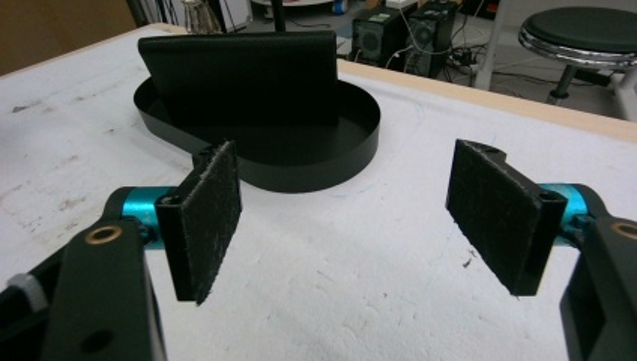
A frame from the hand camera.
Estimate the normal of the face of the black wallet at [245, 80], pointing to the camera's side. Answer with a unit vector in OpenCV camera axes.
[-0.11, 0.70, -0.71]
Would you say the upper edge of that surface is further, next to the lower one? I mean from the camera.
no
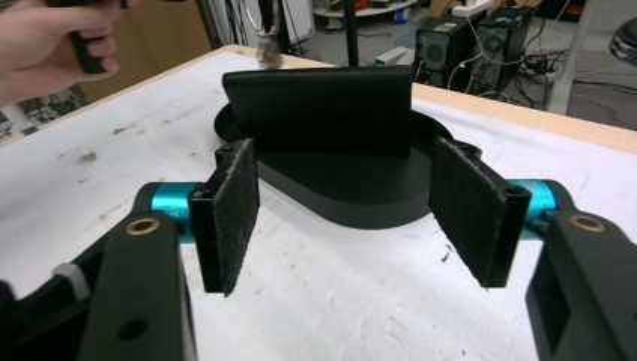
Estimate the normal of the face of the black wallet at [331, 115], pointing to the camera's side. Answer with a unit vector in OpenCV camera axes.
[-0.25, 0.68, -0.69]
